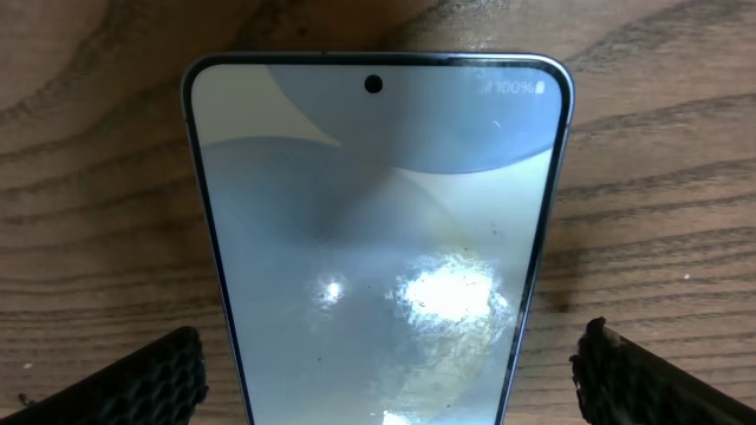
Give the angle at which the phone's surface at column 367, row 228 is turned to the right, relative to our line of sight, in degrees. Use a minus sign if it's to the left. -3
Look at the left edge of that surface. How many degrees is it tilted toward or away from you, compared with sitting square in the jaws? 1 degree away from me.
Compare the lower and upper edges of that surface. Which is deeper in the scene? The lower edge.
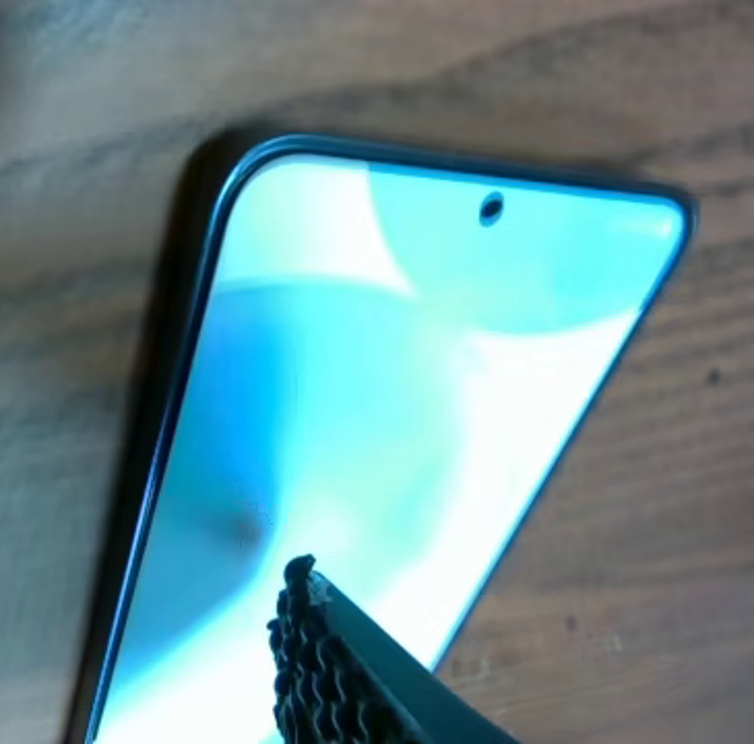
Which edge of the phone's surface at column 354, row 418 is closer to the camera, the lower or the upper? The upper edge.
